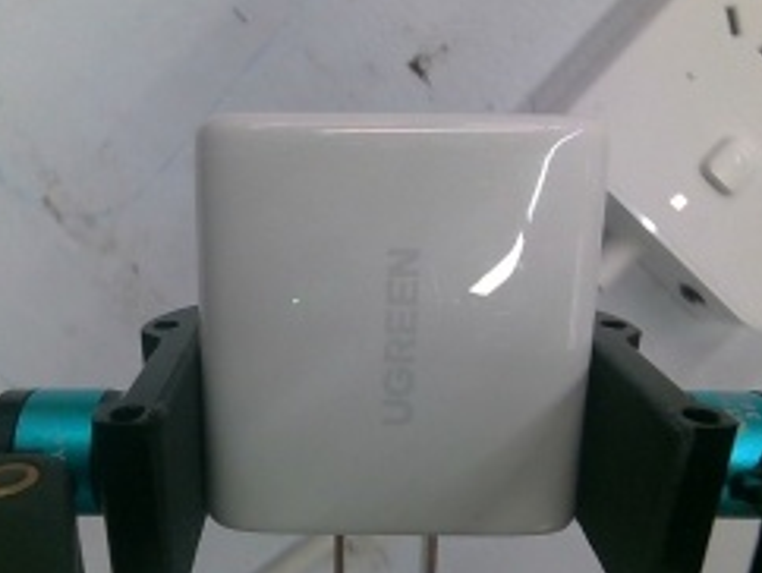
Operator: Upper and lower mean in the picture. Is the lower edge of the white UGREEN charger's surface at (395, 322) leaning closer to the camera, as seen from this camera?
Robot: No.
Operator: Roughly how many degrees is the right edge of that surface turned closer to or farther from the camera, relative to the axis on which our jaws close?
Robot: 2 deg closer to the camera.
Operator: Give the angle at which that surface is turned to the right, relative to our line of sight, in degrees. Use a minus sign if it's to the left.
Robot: 5
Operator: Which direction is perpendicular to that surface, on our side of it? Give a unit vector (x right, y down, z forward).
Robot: [0.06, 0.15, -0.99]
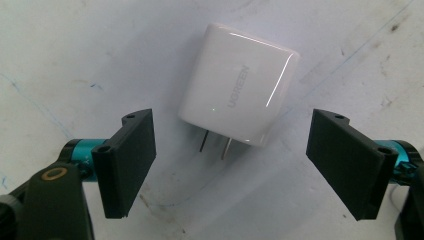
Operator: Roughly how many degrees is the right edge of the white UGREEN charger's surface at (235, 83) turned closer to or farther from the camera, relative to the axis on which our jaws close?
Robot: 1 deg closer to the camera.
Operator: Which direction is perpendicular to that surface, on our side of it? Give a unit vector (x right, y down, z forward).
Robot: [-0.03, 0.11, -0.99]
